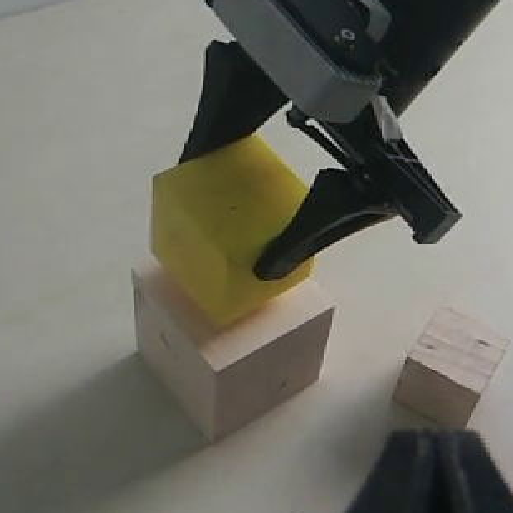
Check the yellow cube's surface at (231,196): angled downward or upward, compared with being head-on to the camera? up
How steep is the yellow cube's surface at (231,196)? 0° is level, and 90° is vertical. 10°
